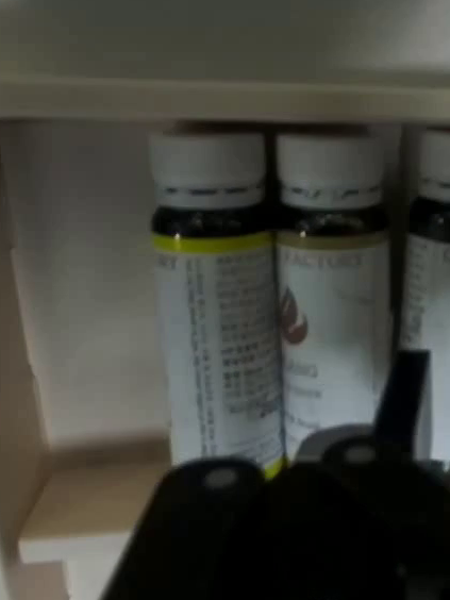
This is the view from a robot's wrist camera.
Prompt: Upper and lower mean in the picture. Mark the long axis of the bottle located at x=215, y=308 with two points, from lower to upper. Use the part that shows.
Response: x=229, y=483 and x=201, y=132

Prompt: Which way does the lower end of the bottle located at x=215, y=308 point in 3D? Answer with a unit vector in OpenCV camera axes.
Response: (0.07, 0.96, 0.26)

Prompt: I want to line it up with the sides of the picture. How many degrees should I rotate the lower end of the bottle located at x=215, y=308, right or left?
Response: Turn it 5° left

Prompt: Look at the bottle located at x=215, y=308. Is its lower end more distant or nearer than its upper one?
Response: More distant

